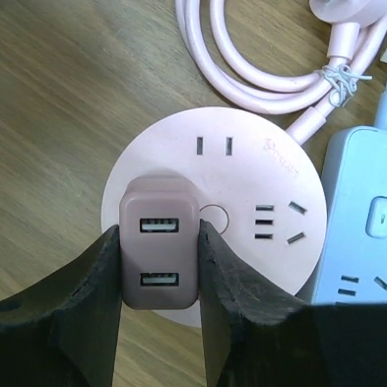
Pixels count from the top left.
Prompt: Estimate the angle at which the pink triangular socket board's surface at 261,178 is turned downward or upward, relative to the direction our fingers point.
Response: up by 42°

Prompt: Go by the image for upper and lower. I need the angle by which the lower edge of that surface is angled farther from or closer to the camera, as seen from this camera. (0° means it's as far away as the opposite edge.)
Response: farther by 8°

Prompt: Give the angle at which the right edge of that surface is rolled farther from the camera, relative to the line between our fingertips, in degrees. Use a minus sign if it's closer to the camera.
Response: 1

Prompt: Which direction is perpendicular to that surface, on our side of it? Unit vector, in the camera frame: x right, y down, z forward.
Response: (0.07, 0.17, -0.98)

